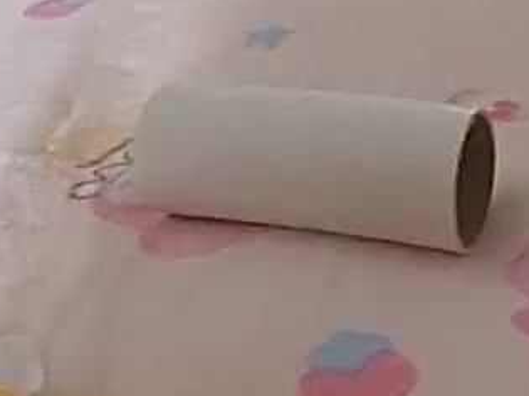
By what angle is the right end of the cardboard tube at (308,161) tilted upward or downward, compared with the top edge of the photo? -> 7 deg downward
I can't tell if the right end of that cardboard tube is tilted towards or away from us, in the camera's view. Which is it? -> Towards us
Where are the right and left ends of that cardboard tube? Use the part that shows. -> (493,192) and (122,144)
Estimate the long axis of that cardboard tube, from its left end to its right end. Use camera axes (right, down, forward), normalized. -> (0.89, 0.12, -0.45)
